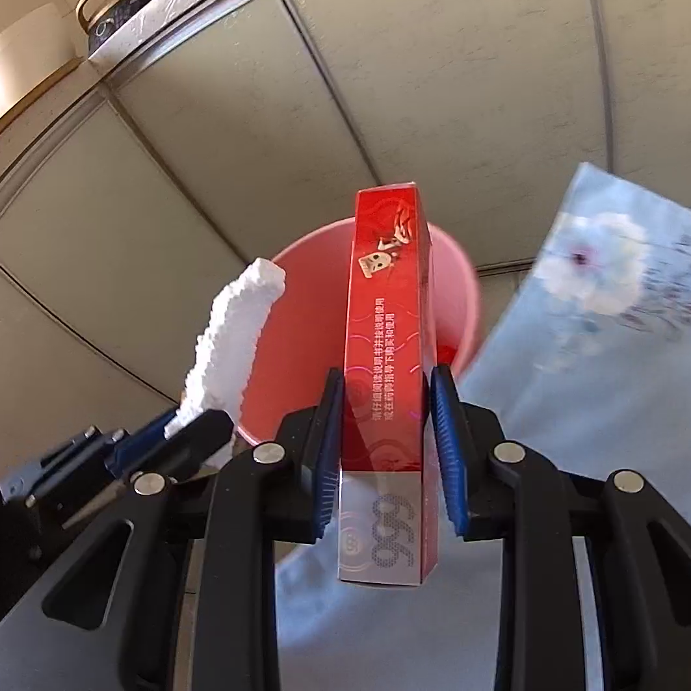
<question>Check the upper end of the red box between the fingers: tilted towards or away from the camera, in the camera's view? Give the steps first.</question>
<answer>Ends: upper (393, 183); lower (385, 585)
Axis, lower to upper (right, down, forward): x=0.07, y=-0.94, z=0.34
Result: Away</answer>
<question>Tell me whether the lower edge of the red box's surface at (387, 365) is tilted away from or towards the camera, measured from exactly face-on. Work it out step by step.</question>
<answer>Normal (right, down, forward): x=-0.21, y=-0.34, z=-0.92
Result: Towards</answer>
